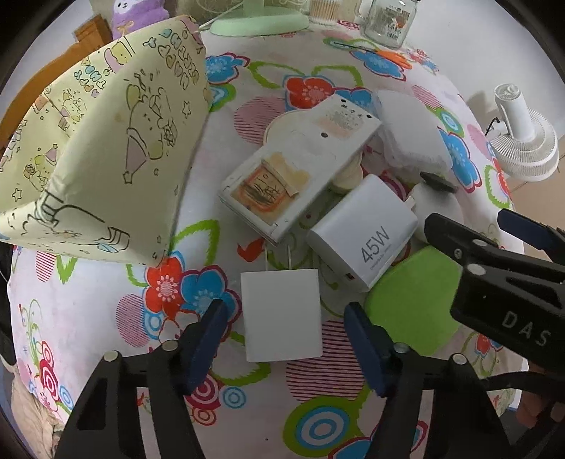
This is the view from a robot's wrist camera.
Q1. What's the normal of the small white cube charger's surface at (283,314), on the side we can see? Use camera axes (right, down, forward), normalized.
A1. (0.04, -0.30, -0.95)

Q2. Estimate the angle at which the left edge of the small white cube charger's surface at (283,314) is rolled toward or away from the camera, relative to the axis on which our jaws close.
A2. 2 degrees toward

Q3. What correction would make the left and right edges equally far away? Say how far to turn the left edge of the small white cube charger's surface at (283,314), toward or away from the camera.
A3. turn it 2 degrees away from the camera

